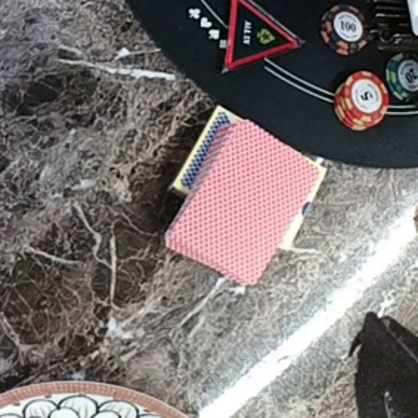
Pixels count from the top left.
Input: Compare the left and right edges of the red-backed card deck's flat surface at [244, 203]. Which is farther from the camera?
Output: the right edge
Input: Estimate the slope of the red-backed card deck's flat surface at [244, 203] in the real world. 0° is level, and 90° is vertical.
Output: 3 deg
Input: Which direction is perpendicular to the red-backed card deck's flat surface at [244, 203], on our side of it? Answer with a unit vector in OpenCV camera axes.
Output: x=0.17, y=-0.04, z=-0.98
